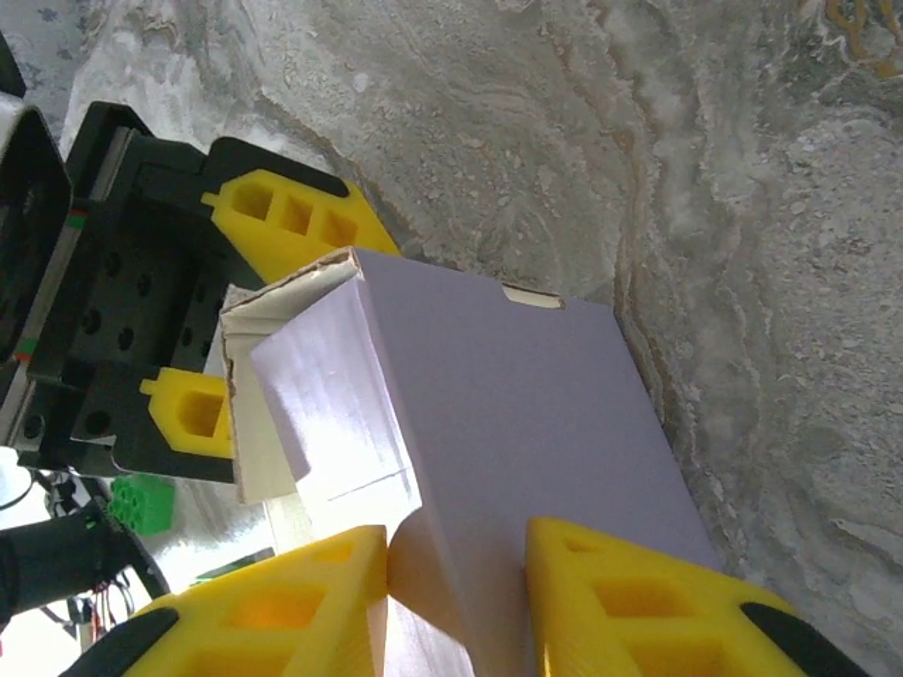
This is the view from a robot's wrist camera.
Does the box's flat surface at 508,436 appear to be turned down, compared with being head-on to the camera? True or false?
false
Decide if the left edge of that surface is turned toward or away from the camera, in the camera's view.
toward the camera
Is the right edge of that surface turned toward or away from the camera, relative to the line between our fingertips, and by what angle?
away from the camera by 51 degrees
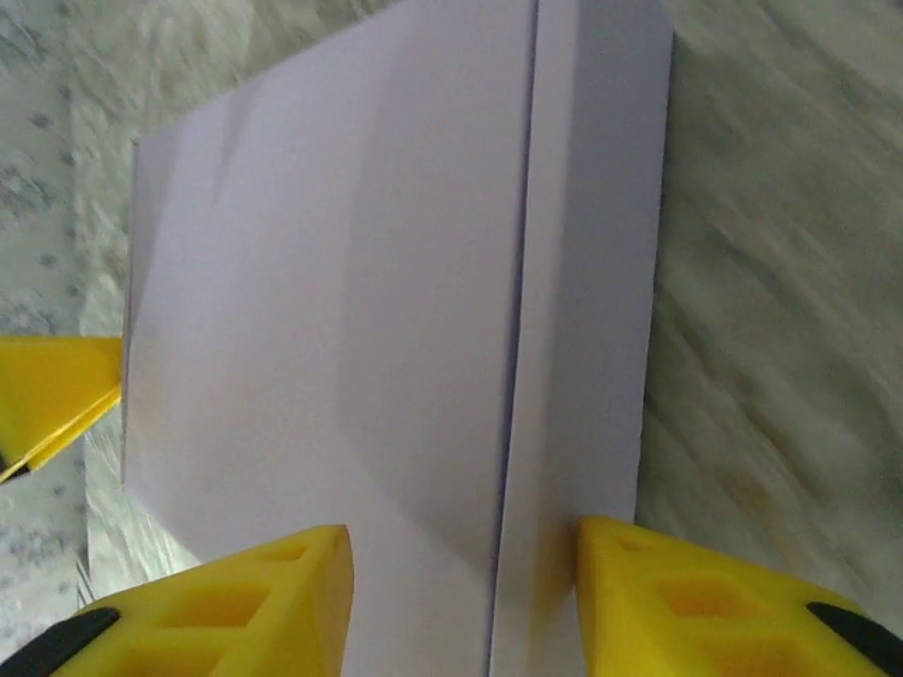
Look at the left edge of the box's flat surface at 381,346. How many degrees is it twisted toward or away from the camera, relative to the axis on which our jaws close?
away from the camera by 44 degrees
